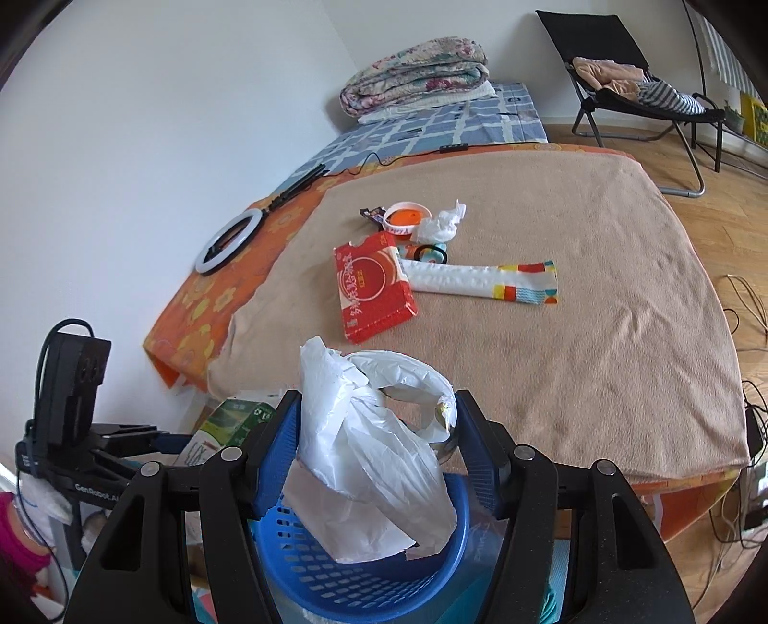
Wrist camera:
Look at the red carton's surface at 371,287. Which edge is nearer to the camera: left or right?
Right.

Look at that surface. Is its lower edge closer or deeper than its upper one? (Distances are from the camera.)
Closer.

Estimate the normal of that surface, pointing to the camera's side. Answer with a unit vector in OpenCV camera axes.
[-0.45, -0.48, -0.75]

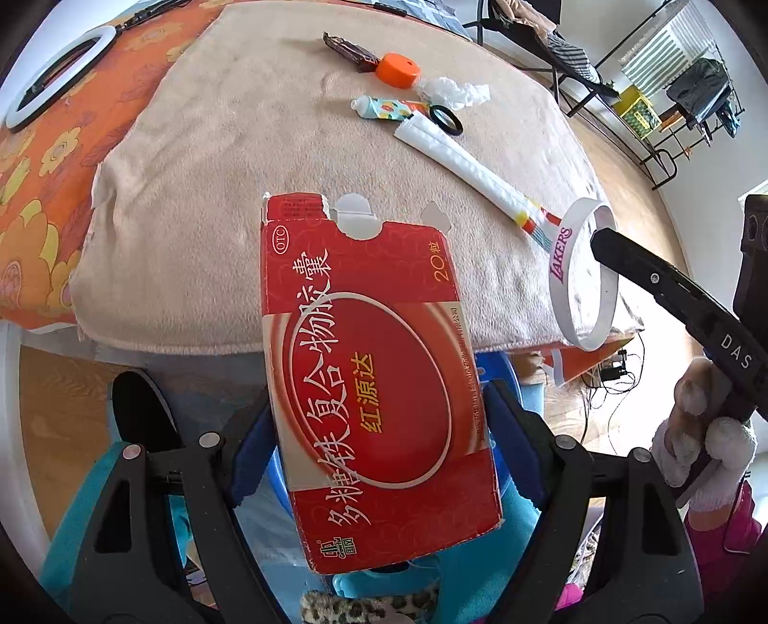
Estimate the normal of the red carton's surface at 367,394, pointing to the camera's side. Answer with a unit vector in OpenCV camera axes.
[0.26, -0.29, -0.92]

